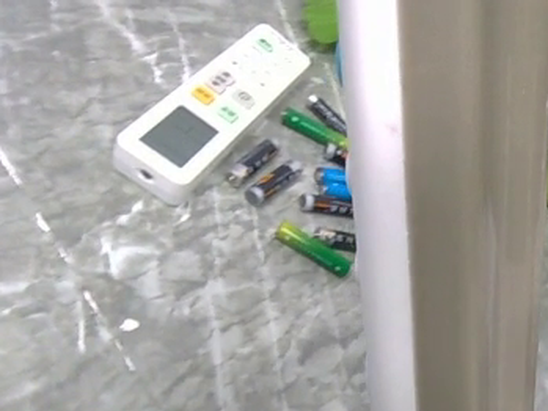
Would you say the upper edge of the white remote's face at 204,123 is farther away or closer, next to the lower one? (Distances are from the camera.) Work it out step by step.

Normal (right, down, forward): (0.34, -0.60, -0.73)
Result: farther away

